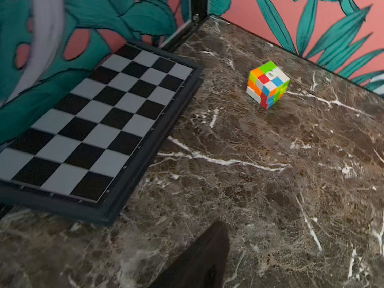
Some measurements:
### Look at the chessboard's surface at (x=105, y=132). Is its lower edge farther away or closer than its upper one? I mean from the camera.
closer

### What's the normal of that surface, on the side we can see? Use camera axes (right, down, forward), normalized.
[-0.02, -0.47, -0.88]

